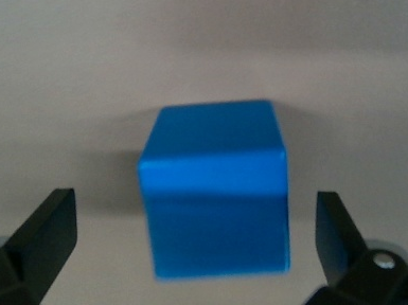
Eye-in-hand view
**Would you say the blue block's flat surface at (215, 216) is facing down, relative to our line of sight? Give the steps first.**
Normal (right, down, forward): x=-0.02, y=0.44, z=-0.90
Result: yes

